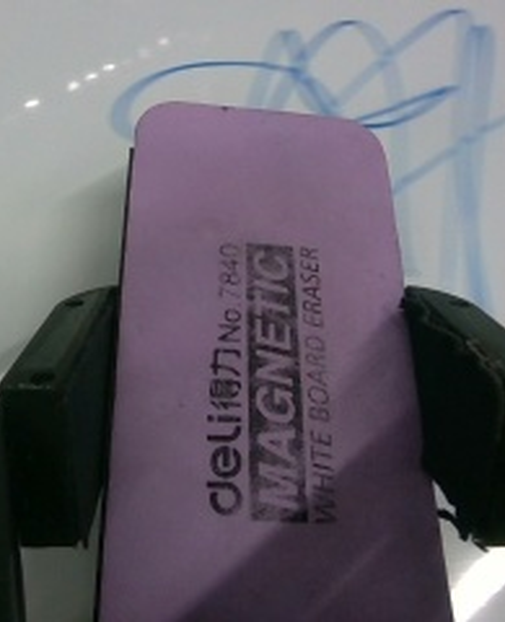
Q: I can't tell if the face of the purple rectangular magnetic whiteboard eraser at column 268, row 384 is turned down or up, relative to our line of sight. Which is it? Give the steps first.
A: Normal (right, down, forward): [0.17, -0.38, -0.91]
Result: up
